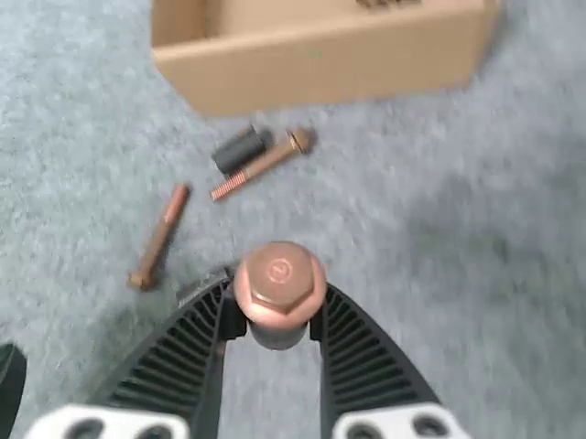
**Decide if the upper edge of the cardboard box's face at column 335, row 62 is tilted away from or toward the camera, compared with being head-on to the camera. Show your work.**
Normal (right, down, forward): [-0.02, 0.96, -0.27]
Result: toward

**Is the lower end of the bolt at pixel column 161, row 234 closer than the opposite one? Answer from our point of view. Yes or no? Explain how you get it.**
Ends: lower column 136, row 288; upper column 185, row 183
Axis, upper to lower (right, down, forward): [-0.32, 0.90, -0.31]
Result: yes

